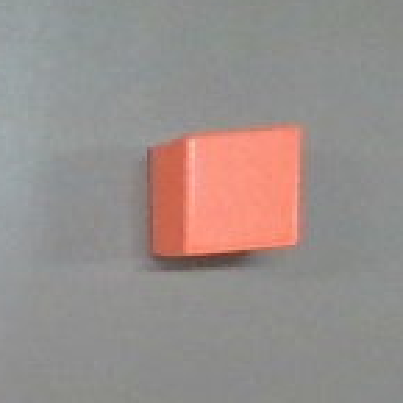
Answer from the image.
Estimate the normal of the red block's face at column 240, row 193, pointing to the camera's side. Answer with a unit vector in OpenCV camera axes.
[0.32, -0.04, -0.95]
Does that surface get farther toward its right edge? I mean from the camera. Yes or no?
Yes
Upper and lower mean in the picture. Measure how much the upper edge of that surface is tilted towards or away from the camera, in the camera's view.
2° away
